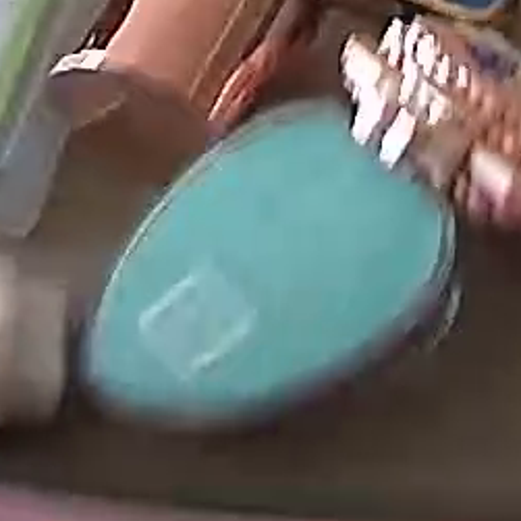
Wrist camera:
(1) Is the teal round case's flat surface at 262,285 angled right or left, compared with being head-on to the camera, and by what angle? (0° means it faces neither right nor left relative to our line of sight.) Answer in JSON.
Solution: {"direction": "left", "degrees": 10}
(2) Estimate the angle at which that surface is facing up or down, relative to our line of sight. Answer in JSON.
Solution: {"direction": "up", "degrees": 21}
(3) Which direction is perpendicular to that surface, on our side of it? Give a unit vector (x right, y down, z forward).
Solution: (-0.16, -0.37, -0.92)
